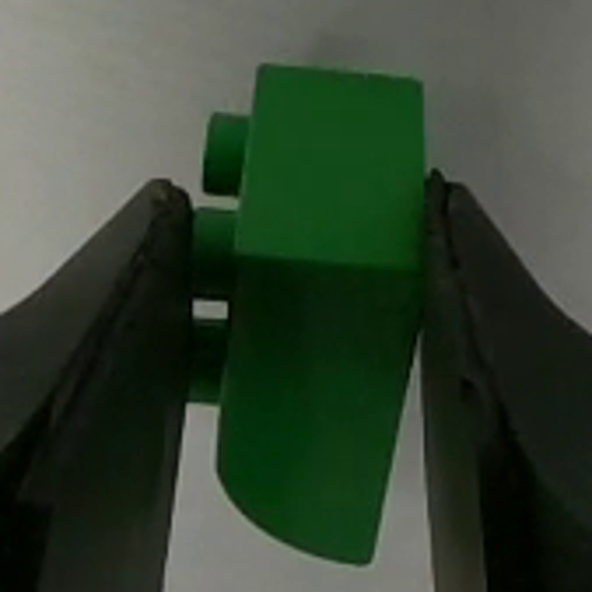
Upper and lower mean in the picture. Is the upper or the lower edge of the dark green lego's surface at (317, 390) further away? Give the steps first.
Normal (right, down, forward): x=-0.03, y=0.65, z=-0.76
Result: Lower.
